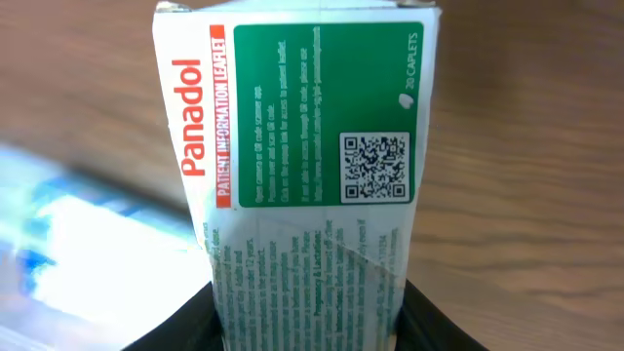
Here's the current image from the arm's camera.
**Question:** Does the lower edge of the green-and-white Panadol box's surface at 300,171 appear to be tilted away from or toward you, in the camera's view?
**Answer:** Away

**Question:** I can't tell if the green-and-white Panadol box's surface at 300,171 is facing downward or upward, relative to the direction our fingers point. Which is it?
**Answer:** Up

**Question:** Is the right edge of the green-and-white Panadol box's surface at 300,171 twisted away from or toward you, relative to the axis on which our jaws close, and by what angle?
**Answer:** 1° toward

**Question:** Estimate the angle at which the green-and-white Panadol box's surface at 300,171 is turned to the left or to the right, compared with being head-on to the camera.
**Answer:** 3° left

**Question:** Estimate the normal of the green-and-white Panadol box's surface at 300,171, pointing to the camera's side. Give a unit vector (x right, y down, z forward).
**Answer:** [-0.01, 0.19, -0.98]

